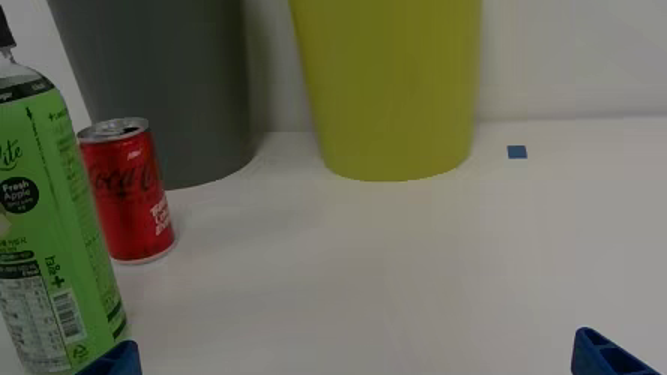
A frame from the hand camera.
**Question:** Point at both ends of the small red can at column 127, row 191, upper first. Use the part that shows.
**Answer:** column 109, row 120 and column 146, row 261

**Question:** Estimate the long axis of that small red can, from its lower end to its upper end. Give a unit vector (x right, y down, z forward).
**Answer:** x=-0.11, y=-0.92, z=-0.39

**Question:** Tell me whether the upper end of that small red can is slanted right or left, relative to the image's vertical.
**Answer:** Left.

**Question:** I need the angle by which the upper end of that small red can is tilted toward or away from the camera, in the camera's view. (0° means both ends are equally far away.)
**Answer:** Toward by 20°.

